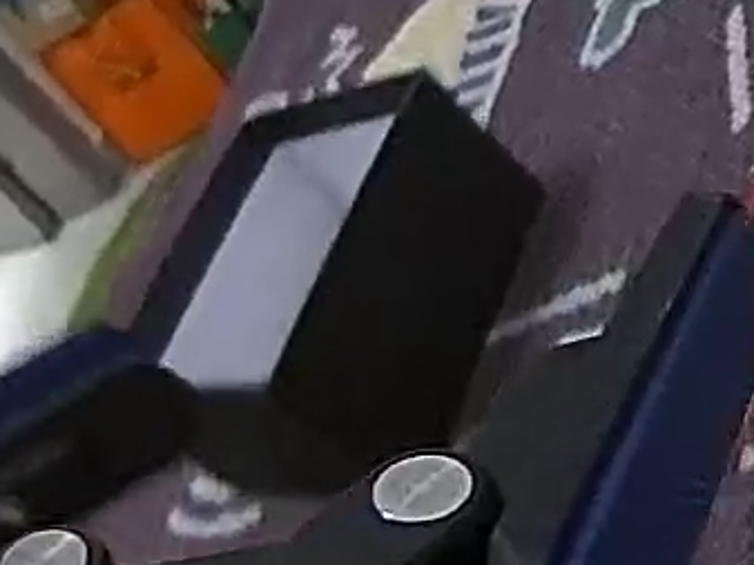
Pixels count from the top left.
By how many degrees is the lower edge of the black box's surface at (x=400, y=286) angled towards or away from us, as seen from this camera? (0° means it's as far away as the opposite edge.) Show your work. Normal (right, down, forward): [0.61, -0.08, -0.79]
Result: 6 deg towards us
